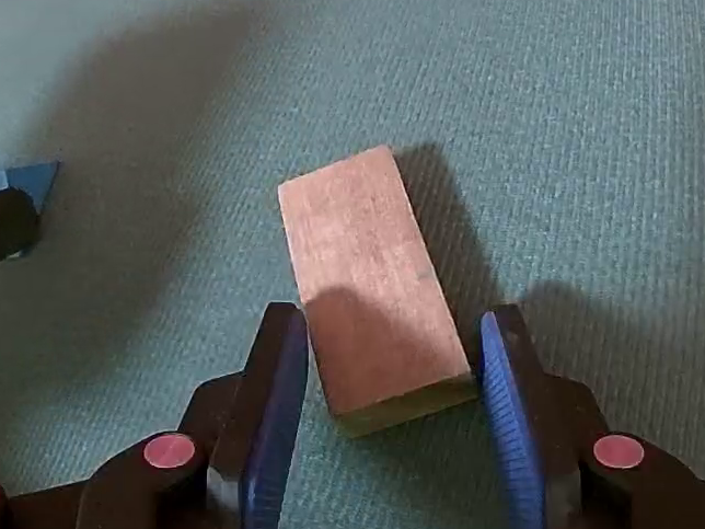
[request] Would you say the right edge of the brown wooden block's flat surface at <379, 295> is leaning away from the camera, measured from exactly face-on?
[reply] Nope.
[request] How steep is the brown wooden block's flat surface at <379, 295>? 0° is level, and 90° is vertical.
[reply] 1 deg.
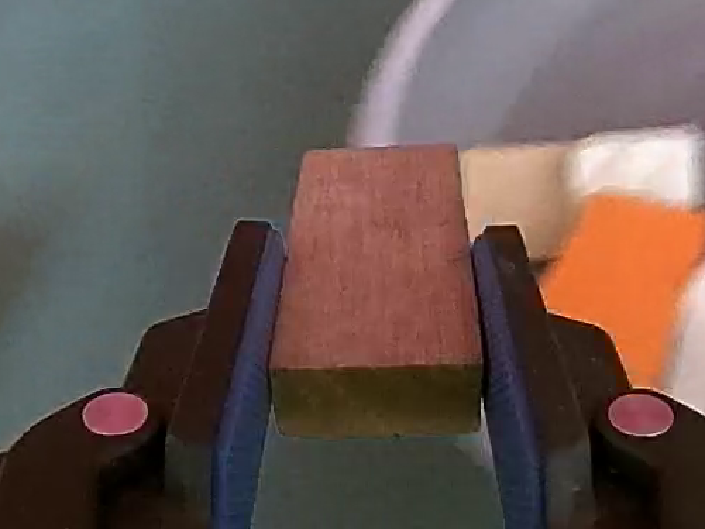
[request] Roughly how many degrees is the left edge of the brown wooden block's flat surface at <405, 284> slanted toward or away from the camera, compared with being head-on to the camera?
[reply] Away from the camera by 5 deg.
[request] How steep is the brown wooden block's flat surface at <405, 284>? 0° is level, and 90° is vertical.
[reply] 14 deg.
